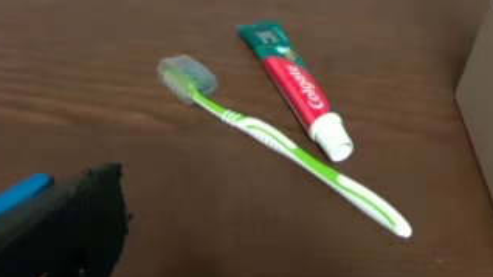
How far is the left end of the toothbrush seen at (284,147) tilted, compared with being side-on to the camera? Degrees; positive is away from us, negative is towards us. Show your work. Ends: left (158,65); right (413,230)
Axis, right to left (right, down, forward): (-0.76, -0.51, 0.41)
Result: 22
